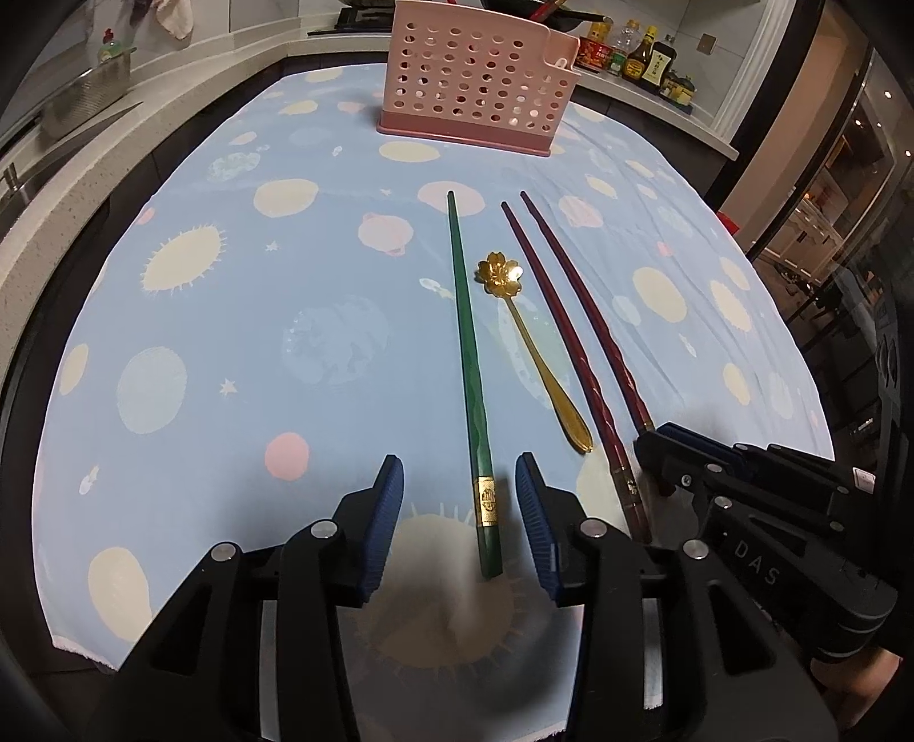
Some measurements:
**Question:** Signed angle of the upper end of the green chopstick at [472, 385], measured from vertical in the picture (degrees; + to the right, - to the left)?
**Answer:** -6

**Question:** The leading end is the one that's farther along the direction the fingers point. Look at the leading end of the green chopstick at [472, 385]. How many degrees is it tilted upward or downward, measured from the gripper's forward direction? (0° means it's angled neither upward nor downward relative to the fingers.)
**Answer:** up by 44 degrees

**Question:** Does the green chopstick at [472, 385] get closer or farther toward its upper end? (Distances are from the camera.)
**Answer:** farther

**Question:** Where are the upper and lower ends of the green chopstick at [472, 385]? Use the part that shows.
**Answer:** [449, 191] and [491, 578]

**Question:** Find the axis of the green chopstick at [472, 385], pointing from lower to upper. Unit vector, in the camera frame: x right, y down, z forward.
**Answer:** (-0.07, -0.86, 0.50)

